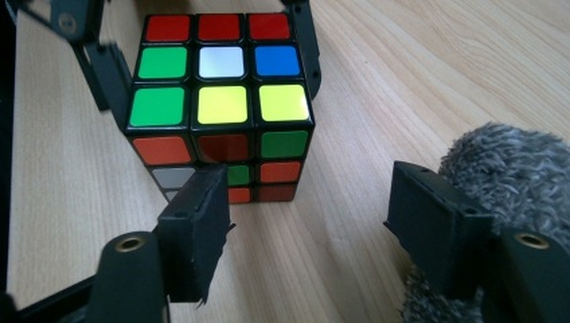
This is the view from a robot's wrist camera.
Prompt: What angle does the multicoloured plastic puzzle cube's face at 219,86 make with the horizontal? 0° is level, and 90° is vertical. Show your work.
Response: Normal (right, down, forward): (0.05, -0.41, -0.91)
Up: (0.07, -0.48, -0.87)
Result: 5 deg

